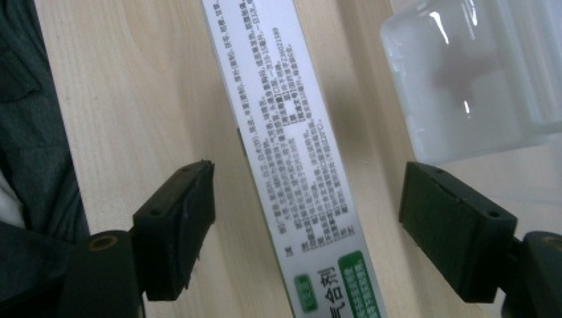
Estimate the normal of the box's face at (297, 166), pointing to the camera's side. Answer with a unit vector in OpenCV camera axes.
[0.09, 0.00, -1.00]
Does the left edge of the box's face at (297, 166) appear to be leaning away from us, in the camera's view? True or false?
False.
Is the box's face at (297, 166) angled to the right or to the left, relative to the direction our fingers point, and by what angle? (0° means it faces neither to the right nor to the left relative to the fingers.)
To the right by 5°.
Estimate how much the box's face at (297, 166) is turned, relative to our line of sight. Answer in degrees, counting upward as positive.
-1
